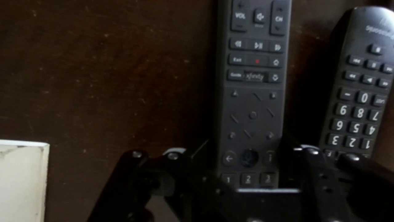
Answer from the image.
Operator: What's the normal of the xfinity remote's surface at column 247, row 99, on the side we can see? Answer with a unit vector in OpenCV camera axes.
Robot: x=0.15, y=0.08, z=-0.99
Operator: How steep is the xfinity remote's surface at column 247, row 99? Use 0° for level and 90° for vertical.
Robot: 7 degrees
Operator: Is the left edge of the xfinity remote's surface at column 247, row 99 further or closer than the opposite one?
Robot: closer
